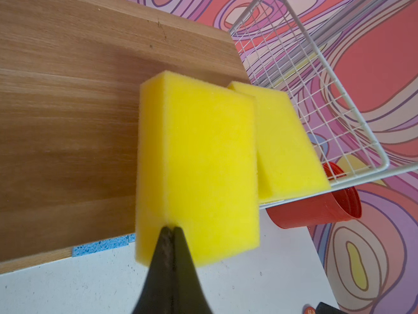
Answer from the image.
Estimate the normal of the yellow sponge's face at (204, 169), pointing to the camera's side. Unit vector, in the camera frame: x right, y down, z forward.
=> (0.68, -0.01, -0.74)
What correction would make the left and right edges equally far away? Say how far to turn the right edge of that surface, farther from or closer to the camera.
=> turn it 41° closer to the camera
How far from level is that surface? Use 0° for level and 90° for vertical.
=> 21°
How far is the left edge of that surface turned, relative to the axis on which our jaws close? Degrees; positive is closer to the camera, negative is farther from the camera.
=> 32
